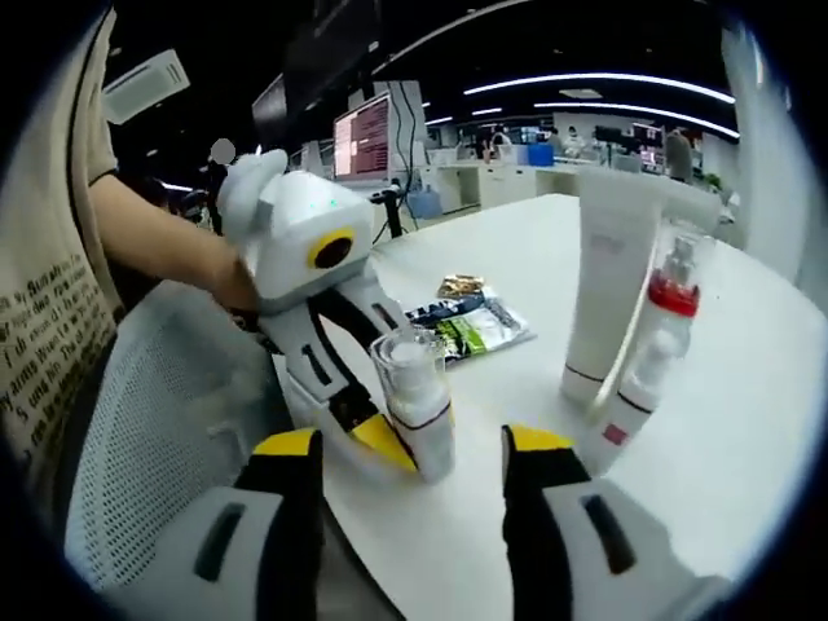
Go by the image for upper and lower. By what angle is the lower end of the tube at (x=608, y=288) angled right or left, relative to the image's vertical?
left by 10 degrees
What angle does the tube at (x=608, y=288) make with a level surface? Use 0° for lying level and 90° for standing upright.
86 degrees
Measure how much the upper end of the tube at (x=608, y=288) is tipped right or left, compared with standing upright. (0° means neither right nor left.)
left by 2 degrees
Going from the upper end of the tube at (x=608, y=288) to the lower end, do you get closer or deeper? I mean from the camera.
deeper
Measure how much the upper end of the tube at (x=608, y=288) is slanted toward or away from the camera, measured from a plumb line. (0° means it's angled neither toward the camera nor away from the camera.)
away by 4 degrees
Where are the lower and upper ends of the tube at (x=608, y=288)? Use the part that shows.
(x=576, y=402) and (x=616, y=169)
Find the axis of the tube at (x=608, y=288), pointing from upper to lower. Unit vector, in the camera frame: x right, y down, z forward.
x=0.13, y=0.87, z=0.48
